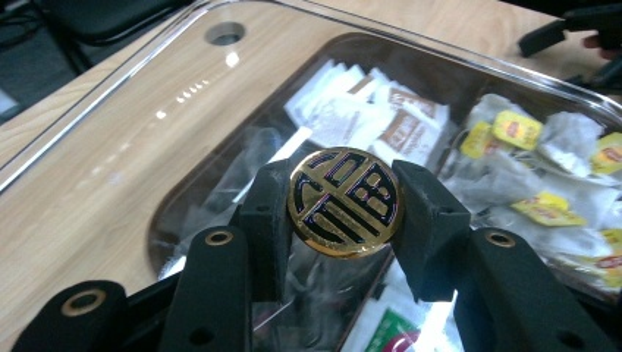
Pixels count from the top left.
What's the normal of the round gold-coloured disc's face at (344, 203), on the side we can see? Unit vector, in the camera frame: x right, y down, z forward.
x=-0.02, y=-0.51, z=-0.86
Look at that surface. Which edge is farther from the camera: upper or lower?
The upper edge
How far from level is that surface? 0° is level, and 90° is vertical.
2 degrees
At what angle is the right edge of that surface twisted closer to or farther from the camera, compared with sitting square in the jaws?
Closer to the camera by 1 degree
